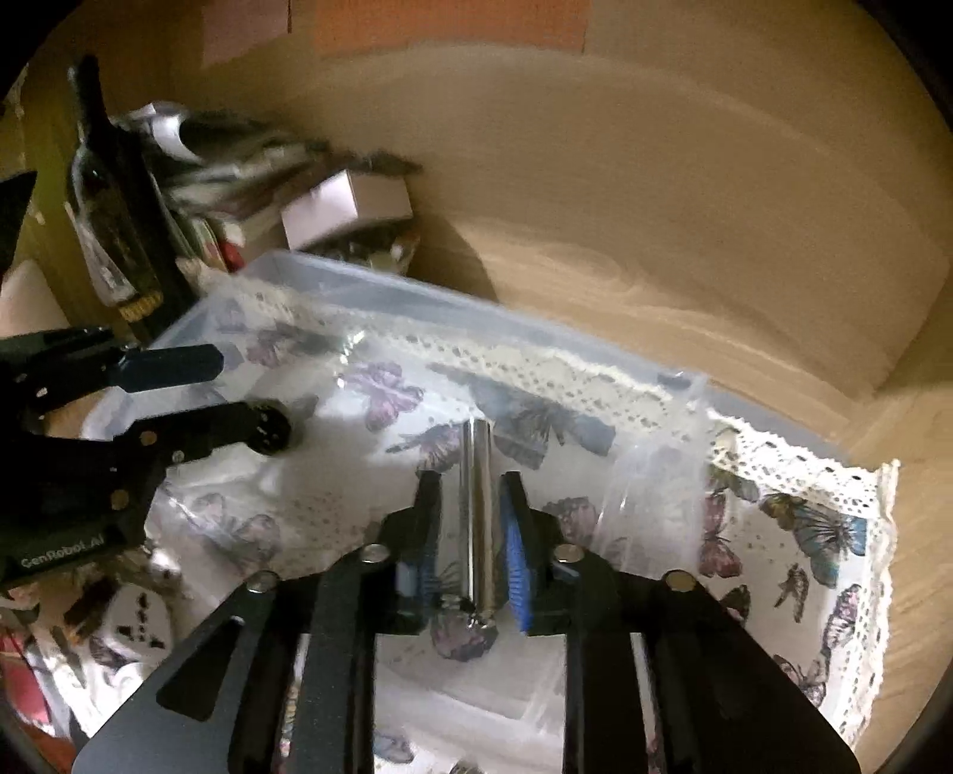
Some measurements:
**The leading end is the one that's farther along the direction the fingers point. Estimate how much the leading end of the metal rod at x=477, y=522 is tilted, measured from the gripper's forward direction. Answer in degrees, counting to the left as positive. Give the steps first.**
Ends: upper x=473, y=418; lower x=480, y=624
Axis, lower to upper (right, down, forward): (-0.04, -0.73, 0.68)
Fingers: (-0.03, -0.23, 0.97)
Result: 1

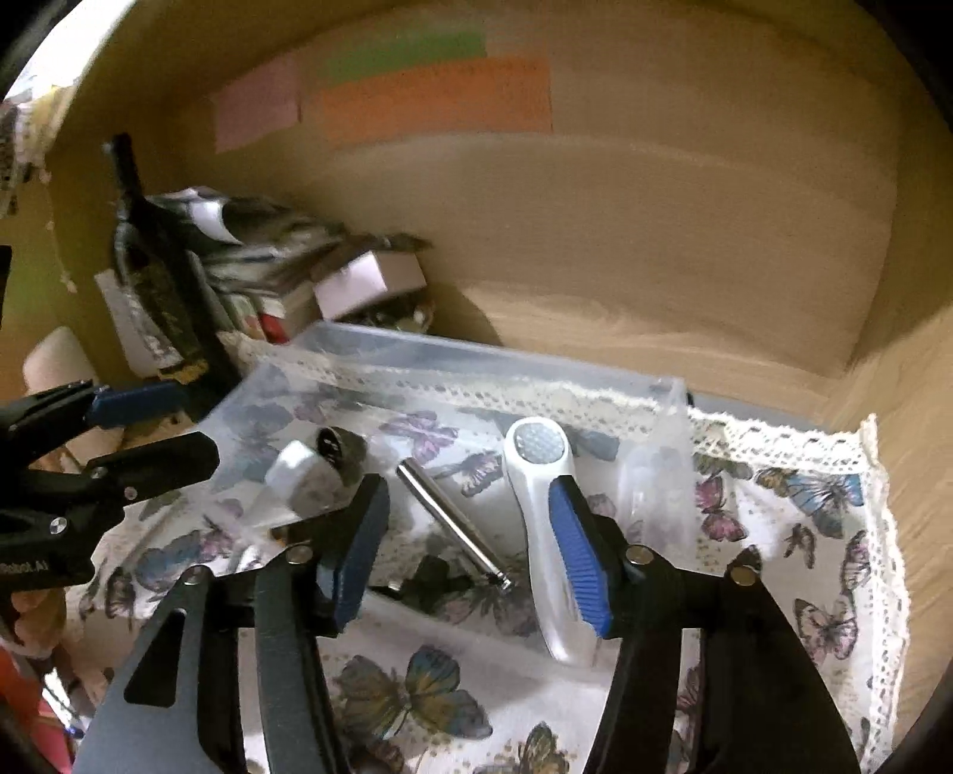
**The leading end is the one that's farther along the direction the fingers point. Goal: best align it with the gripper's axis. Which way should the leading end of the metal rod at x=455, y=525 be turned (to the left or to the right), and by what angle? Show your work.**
Ends: upper x=402, y=460; lower x=510, y=587
Axis, lower to upper (right, down, forward): (-0.62, -0.53, 0.57)
Fingers: (-0.03, -0.23, 0.97)
Result: turn it right by 41°

